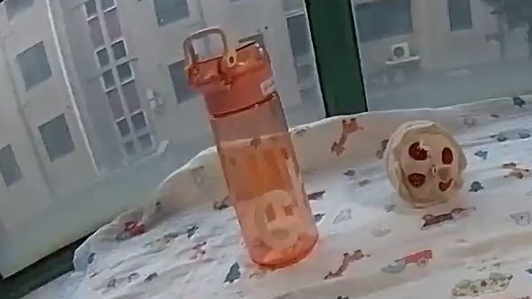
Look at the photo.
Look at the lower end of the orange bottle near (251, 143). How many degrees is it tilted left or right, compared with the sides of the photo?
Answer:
16° right
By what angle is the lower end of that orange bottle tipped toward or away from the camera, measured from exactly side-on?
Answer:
15° away from the camera
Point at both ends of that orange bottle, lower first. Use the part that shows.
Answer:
(289, 264) and (221, 22)
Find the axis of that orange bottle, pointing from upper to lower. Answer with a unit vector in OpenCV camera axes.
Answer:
x=0.29, y=0.92, z=0.27
